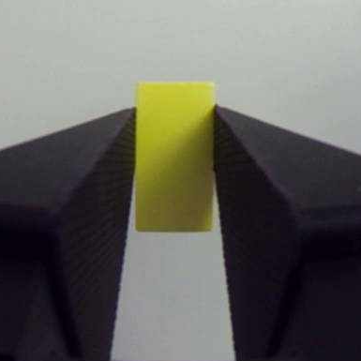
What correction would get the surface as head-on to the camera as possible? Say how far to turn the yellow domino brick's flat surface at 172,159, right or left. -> Turn it 2 deg left
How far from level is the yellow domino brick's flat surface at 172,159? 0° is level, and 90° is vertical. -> 3 deg
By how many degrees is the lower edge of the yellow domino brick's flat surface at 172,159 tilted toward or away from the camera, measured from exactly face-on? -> 11 deg away from the camera
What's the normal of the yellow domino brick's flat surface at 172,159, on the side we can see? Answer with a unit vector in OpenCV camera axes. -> (0.05, 0.23, -0.97)
